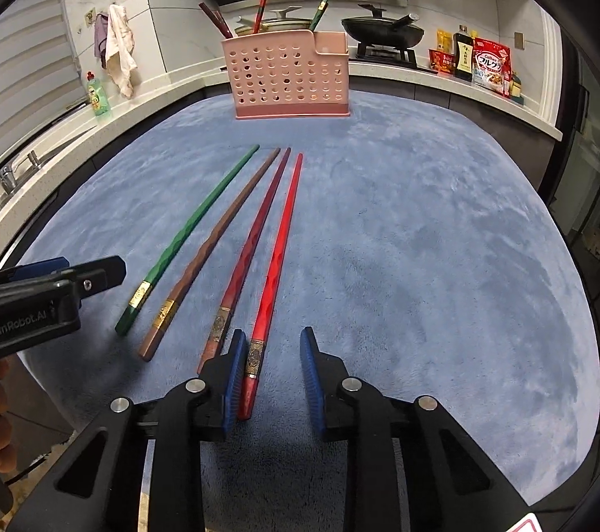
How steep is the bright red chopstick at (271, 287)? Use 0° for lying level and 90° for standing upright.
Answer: 1°
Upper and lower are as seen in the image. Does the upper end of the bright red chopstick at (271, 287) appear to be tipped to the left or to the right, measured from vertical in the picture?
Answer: right
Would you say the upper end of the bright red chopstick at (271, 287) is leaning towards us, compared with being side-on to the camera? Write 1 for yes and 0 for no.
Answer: 0
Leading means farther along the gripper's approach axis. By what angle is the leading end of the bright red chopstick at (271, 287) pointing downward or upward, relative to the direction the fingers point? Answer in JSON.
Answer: {"direction": "up", "degrees": 38}
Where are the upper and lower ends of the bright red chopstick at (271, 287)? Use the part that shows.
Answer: (301, 153) and (241, 420)
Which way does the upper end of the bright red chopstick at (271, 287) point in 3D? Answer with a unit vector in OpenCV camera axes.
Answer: (0.11, -0.77, 0.63)
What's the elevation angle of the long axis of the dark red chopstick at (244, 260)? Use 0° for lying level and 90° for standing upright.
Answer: 1°
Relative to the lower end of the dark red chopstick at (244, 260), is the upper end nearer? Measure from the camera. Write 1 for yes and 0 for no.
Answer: 0
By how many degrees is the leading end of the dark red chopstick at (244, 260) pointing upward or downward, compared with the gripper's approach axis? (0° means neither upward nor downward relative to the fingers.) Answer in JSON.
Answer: {"direction": "up", "degrees": 38}
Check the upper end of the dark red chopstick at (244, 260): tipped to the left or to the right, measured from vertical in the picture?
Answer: right
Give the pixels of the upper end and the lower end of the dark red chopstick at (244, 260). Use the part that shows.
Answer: (289, 148) and (204, 374)
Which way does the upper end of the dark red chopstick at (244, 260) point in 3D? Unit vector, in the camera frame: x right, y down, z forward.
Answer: (0.15, -0.76, 0.64)
